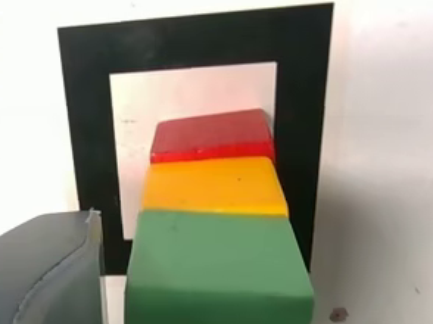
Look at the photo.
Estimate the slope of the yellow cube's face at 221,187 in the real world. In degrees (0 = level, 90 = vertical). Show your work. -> Normal (right, down, forward): (-0.03, -0.94, -0.35)
Up: (0.04, 0.33, -0.94)
Result: 88°
